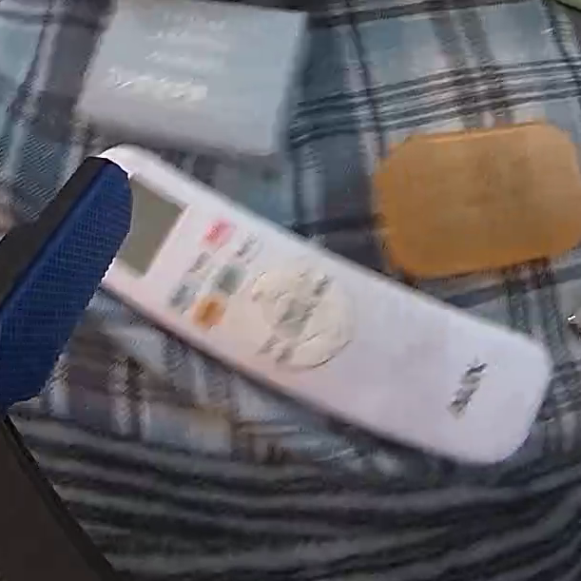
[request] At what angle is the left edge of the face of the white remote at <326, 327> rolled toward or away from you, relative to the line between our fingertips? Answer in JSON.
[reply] {"direction": "toward", "degrees": 4}
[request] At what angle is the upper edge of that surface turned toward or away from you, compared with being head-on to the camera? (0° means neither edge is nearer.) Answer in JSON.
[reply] {"direction": "away", "degrees": 2}
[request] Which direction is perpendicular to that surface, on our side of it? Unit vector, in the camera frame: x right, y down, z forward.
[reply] [-0.04, -0.09, -0.99]
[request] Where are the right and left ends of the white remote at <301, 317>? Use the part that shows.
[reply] <534, 419> and <86, 178>
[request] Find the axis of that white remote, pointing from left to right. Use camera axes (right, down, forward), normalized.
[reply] [0.86, 0.50, -0.08]
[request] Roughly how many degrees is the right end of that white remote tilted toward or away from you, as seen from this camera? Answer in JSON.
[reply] {"direction": "toward", "degrees": 3}
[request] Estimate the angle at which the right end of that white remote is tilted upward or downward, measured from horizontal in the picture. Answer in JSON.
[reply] {"direction": "down", "degrees": 28}
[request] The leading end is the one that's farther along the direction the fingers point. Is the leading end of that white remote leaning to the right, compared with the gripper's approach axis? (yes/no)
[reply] no
